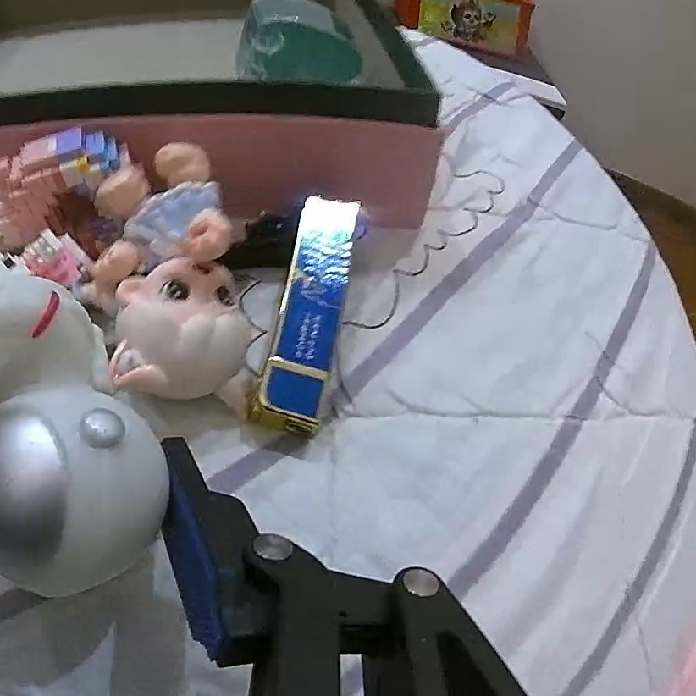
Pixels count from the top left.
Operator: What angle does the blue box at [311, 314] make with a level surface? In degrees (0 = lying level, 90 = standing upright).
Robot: 15°
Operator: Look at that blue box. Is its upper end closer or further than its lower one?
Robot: further
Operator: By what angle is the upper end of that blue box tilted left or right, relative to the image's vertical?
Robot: 13° right
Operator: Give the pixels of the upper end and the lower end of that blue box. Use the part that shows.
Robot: [334, 197] and [280, 430]
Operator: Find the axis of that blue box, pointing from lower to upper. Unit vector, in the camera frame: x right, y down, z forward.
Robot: (0.21, -0.91, 0.36)
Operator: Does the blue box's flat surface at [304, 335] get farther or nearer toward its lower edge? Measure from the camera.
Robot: nearer
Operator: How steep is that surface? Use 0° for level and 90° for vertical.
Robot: 15°
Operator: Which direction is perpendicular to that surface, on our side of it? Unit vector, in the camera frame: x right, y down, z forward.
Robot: (0.24, -0.31, -0.92)
